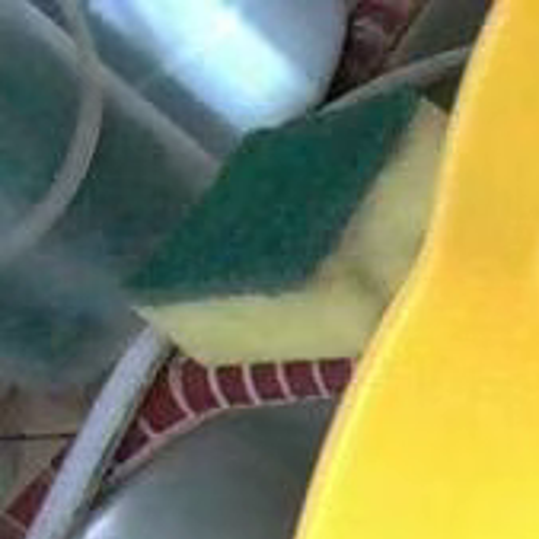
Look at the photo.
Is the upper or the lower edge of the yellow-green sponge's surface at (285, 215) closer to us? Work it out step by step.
Normal (right, down, forward): [-0.69, -0.62, -0.36]
Result: The lower edge
